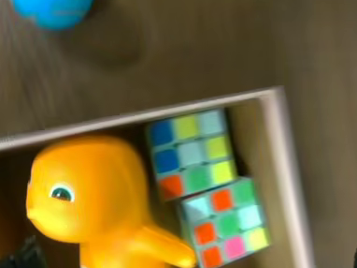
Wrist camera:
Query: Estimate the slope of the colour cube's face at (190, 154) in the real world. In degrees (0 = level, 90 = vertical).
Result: 1°
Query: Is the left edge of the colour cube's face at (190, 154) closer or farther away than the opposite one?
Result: closer
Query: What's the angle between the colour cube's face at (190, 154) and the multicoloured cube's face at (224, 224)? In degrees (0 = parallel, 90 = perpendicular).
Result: 1°
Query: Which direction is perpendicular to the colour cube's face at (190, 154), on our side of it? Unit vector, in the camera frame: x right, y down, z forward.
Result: [0.24, -0.04, -0.97]
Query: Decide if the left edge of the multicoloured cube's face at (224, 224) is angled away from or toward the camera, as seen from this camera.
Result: toward
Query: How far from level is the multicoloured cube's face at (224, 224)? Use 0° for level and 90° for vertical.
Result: 1°
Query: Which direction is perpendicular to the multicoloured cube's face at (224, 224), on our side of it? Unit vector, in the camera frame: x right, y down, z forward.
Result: [0.23, -0.04, -0.97]
